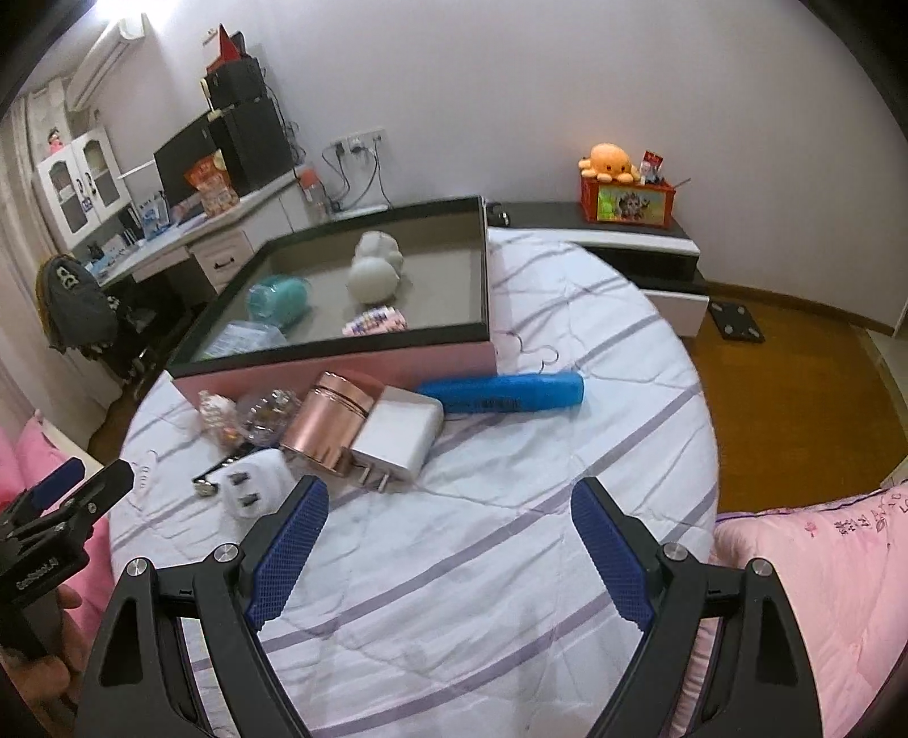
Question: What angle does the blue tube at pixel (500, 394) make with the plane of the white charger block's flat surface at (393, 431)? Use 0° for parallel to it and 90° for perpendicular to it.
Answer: 8 deg

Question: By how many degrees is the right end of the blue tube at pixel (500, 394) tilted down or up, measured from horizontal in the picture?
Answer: Up by 2 deg

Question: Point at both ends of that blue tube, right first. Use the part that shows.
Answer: (584, 390) and (416, 398)

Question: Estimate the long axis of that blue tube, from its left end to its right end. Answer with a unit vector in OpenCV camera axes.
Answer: x=0.97, y=-0.06, z=-0.22

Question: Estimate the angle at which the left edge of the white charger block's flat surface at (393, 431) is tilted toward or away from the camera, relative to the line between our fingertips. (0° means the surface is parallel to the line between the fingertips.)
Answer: Away from the camera by 5 deg

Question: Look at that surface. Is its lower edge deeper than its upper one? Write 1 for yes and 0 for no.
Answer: 0

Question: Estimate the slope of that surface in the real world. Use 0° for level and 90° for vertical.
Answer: 6 deg

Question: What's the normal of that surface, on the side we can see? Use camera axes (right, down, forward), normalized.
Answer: x=-0.07, y=-0.66, z=-0.75

